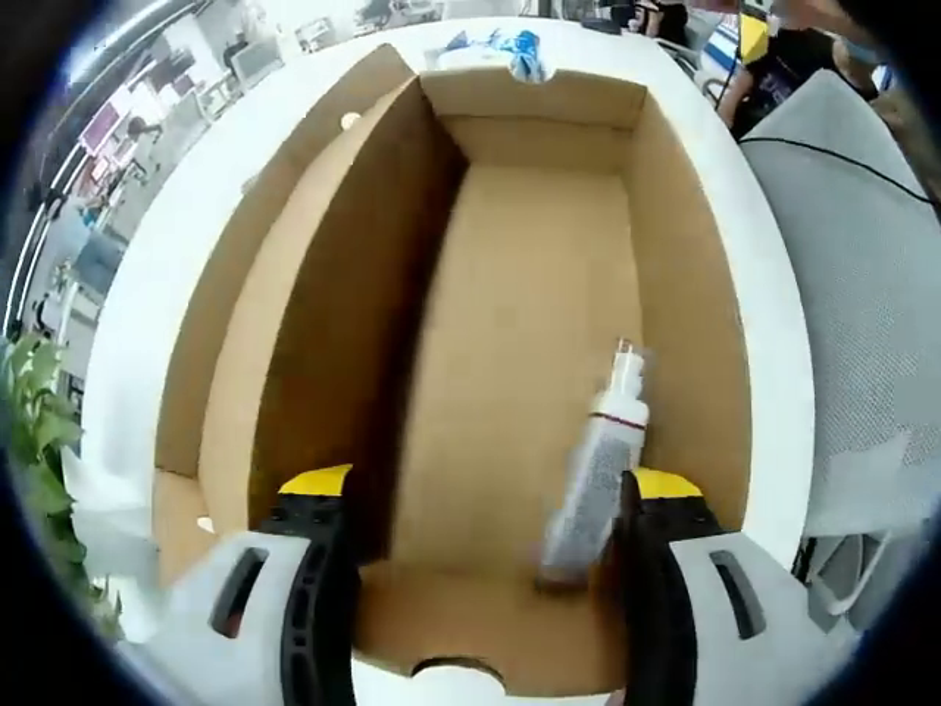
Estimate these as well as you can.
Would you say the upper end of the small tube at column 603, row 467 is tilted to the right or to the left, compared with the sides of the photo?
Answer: right
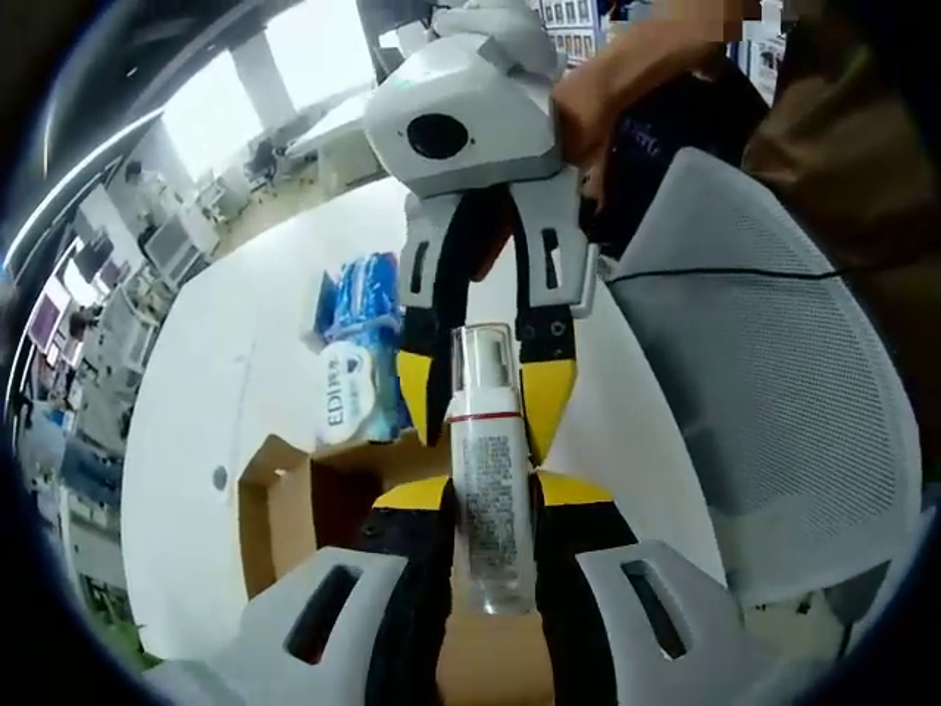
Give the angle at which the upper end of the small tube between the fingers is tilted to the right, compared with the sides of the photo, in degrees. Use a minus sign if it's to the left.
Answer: -3
